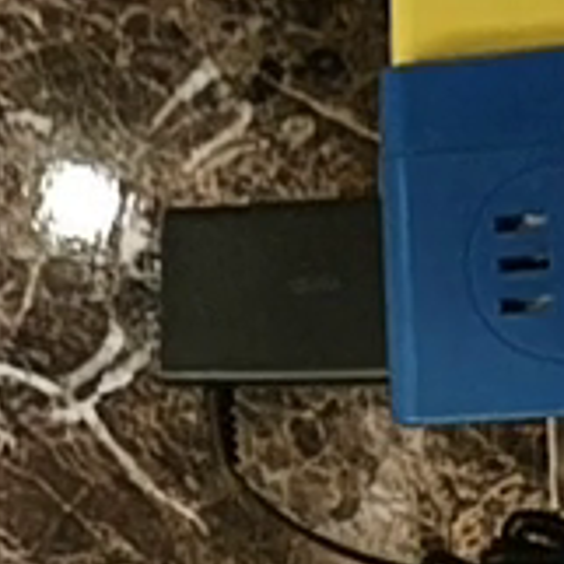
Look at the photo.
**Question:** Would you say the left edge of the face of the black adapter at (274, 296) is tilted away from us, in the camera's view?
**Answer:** Yes.

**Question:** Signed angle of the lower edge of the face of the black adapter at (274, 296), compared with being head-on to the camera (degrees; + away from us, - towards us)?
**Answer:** -5

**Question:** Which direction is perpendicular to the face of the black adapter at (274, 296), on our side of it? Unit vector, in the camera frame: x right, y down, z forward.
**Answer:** [-0.35, -0.09, -0.93]

